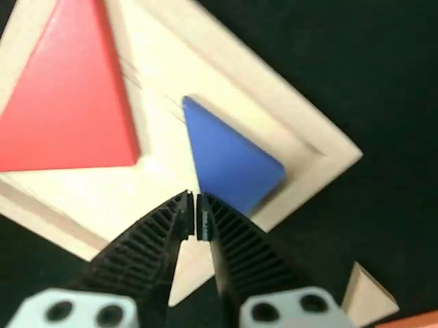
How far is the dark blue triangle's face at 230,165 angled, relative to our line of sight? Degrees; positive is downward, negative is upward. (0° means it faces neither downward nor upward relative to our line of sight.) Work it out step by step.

Normal (right, down, forward): x=-0.07, y=0.48, z=-0.87
Result: 29

